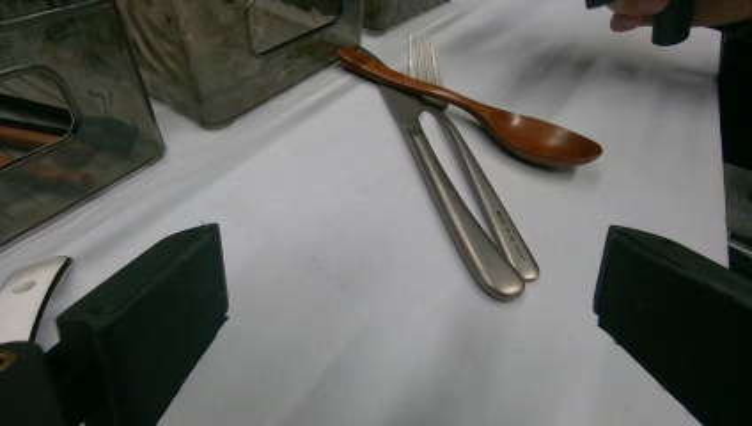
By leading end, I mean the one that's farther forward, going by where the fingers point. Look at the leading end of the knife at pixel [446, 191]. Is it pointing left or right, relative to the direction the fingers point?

left

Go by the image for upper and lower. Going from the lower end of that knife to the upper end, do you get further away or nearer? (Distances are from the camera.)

further away

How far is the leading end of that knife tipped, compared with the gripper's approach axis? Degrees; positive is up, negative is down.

32

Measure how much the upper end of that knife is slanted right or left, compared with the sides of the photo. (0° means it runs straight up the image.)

27° left

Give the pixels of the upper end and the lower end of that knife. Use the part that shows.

[390, 80] and [502, 304]

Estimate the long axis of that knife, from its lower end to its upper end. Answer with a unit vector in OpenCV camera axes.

[-0.23, -0.73, 0.64]

